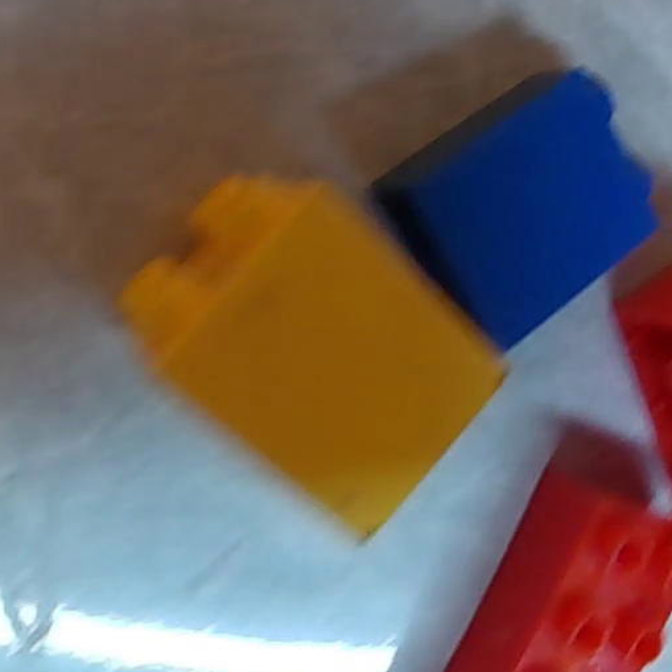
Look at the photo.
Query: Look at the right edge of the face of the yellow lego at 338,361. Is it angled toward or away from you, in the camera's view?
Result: away from me
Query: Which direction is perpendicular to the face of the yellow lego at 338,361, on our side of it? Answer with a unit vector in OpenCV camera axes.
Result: x=0.32, y=0.16, z=-0.93
